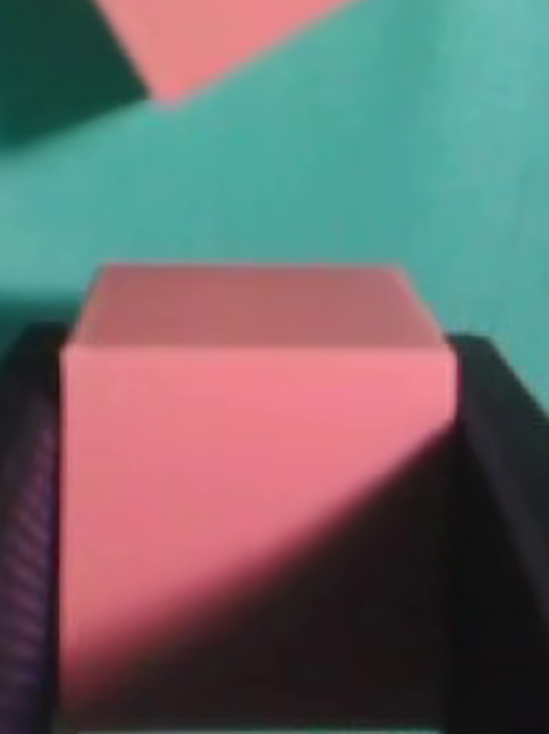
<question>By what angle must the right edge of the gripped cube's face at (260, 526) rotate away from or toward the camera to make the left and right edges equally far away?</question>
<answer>turn it toward the camera by 3°</answer>
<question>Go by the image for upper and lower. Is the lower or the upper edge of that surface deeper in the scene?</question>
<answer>the lower edge</answer>
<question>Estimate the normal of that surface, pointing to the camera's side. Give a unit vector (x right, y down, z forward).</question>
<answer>(0.05, 0.28, -0.96)</answer>
